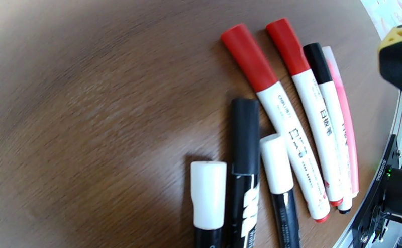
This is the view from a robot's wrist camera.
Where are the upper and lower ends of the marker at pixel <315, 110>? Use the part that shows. <275, 21> and <336, 205>
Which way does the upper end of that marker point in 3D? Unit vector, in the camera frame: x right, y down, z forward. [-0.42, -0.90, -0.08]
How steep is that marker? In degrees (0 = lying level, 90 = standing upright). 0°.
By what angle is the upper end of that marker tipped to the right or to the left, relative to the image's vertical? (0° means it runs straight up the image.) Left by 18°.
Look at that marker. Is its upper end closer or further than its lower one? Closer.
